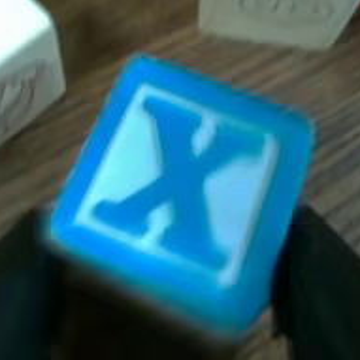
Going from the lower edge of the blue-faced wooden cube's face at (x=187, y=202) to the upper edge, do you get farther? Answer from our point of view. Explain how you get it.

Normal (right, down, forward): [0.03, -0.25, -0.97]
Result: yes

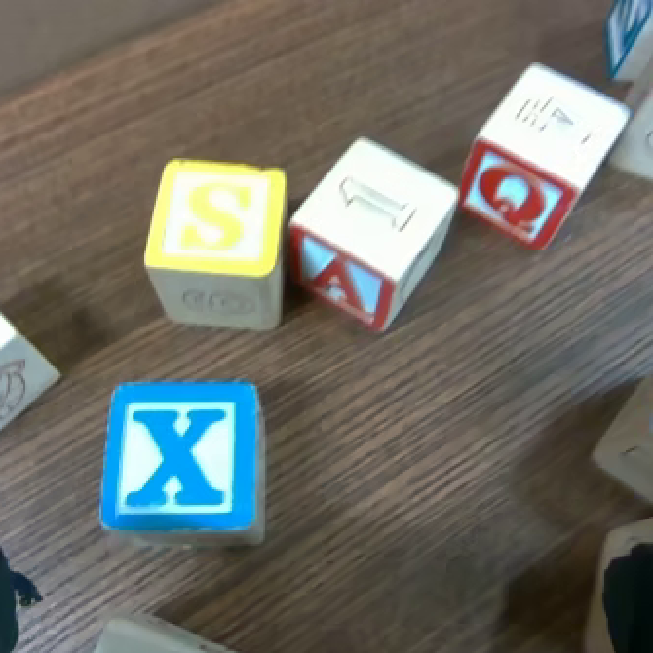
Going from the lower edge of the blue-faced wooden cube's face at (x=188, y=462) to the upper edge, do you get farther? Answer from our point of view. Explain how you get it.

Normal (right, down, forward): [0.01, -0.39, -0.92]
Result: yes

